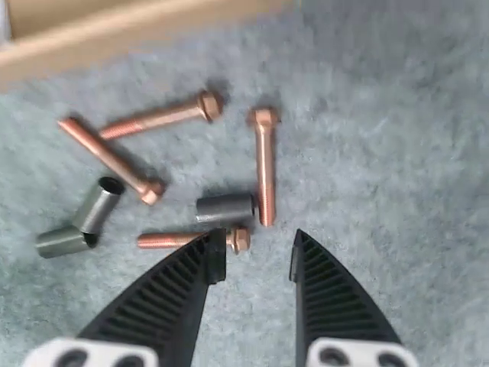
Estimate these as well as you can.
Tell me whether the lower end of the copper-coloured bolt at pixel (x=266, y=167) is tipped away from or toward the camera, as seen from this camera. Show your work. Ends: lower (x=267, y=226); upper (x=264, y=108)
Axis, upper to lower (right, down, forward): [0.05, 0.93, 0.37]
Result: away from the camera
